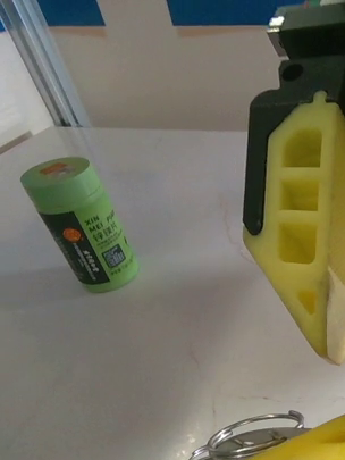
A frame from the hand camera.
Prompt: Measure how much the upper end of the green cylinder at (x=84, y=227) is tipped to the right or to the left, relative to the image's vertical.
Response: left by 27°

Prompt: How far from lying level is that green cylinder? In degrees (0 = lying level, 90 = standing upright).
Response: 88°

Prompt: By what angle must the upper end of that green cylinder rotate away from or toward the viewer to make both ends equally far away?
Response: turn it away from the viewer by 26°

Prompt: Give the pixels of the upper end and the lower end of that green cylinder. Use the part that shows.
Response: (x=50, y=160) and (x=116, y=288)

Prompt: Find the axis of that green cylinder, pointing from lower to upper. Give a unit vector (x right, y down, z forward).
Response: x=-0.28, y=-0.83, z=-0.49

